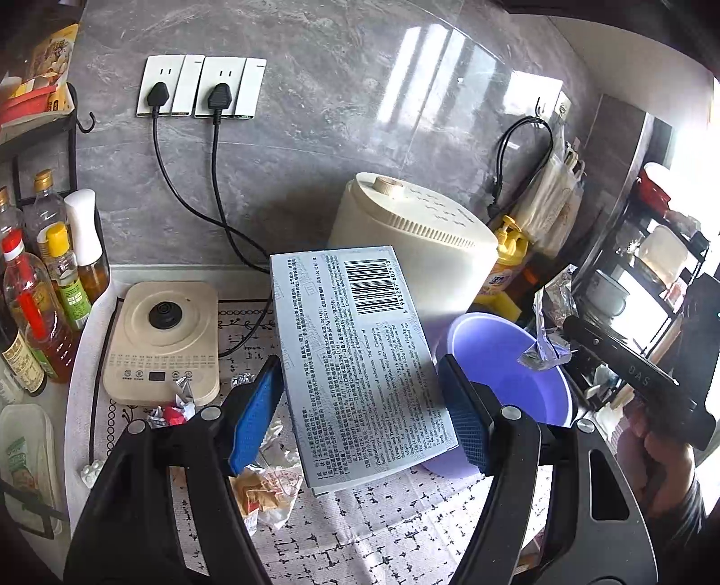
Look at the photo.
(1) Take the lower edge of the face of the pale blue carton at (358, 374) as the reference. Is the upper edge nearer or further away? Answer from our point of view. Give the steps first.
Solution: Normal (right, down, forward): x=0.19, y=-0.45, z=-0.87
Result: further away
